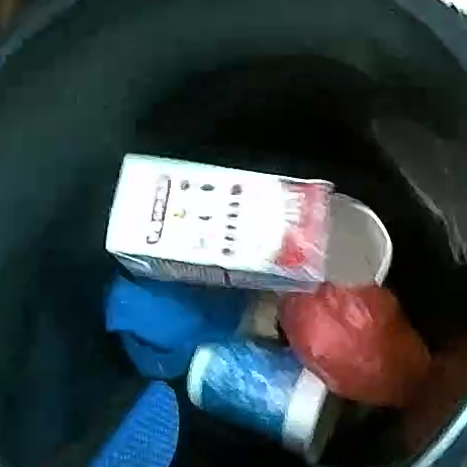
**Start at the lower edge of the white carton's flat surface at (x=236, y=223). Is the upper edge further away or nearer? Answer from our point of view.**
Further away.

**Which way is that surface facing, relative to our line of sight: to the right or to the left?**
To the left.

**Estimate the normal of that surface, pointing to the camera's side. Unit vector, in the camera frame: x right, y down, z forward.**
x=-0.28, y=-0.24, z=-0.93

